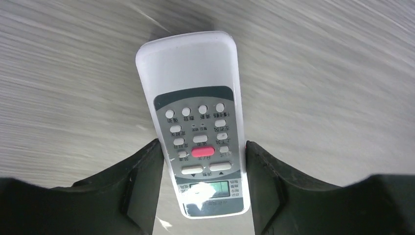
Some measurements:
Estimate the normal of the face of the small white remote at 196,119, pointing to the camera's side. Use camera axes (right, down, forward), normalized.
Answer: (0.00, 0.43, -0.90)
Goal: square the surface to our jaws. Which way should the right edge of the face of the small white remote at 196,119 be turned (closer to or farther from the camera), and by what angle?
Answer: 0 deg
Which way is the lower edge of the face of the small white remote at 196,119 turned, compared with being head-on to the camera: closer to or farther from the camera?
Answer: Farther from the camera
